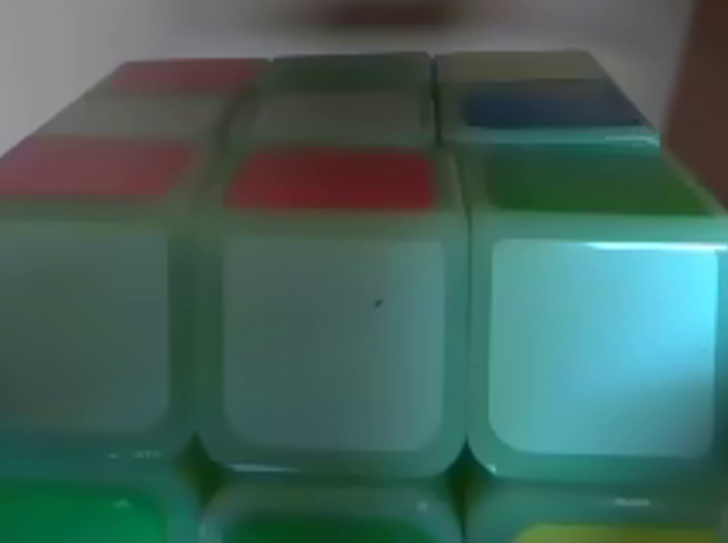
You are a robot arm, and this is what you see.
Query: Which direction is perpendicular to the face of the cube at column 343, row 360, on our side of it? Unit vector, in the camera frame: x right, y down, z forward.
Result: x=-0.03, y=0.35, z=-0.94
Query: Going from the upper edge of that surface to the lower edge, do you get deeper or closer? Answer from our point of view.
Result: Deeper.
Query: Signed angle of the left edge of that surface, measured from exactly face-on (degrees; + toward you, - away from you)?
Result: -3
